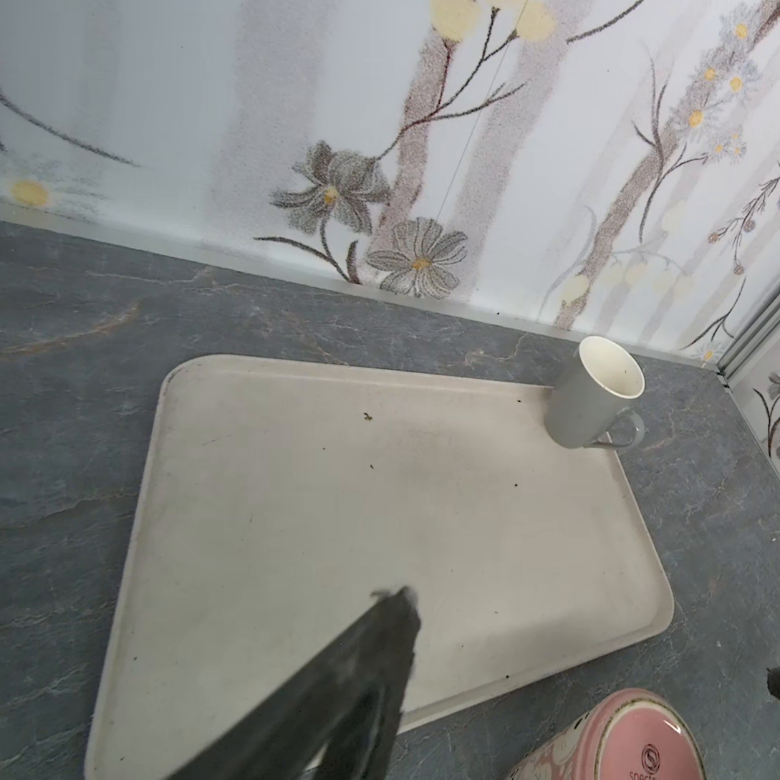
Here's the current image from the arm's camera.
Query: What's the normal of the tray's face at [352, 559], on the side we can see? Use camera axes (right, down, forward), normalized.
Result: (0.27, -0.63, -0.72)
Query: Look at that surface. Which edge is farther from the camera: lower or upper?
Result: upper
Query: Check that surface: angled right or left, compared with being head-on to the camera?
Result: right
